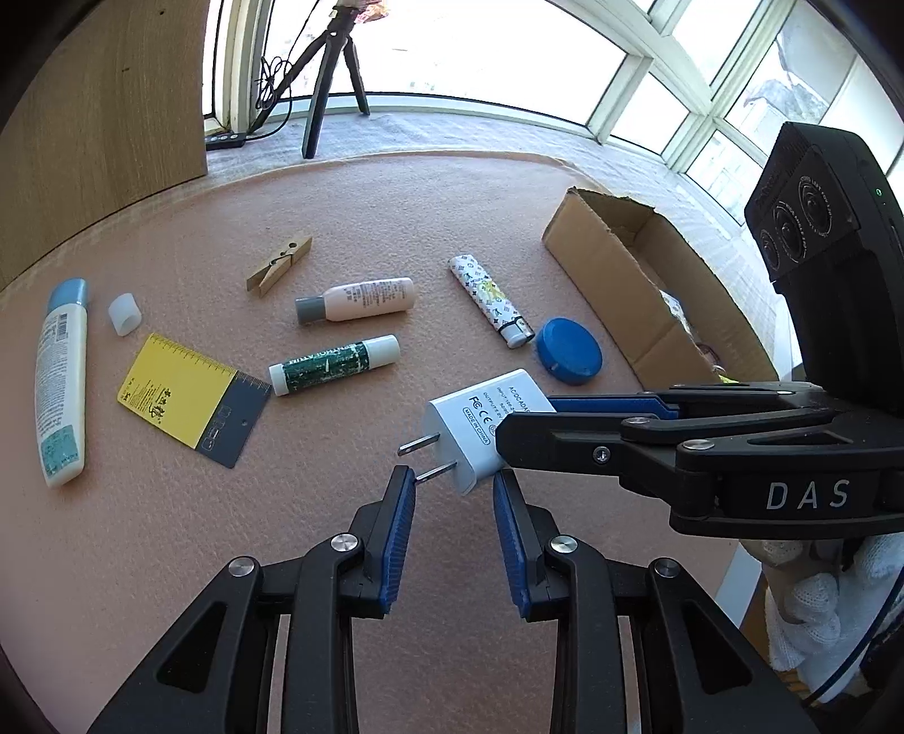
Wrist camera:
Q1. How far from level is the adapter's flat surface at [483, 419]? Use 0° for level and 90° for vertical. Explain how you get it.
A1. Normal (right, down, forward): x=0.28, y=-0.53, z=-0.80
Up: x=0.28, y=-0.53, z=-0.80
Result: 0°

